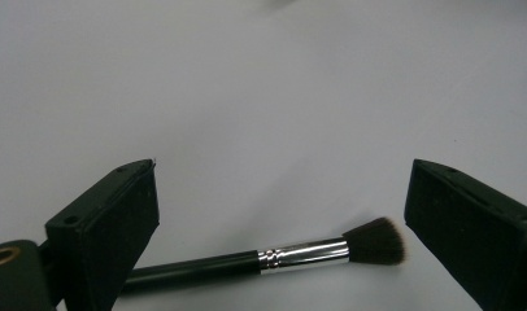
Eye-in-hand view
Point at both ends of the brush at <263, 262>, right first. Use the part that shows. <402, 240> and <122, 283>
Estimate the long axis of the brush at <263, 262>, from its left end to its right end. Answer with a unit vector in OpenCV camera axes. x=0.99, y=-0.13, z=0.10
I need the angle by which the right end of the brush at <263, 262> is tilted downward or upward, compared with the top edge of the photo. 9 degrees up
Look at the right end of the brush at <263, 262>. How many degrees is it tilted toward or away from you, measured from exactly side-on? 4 degrees away
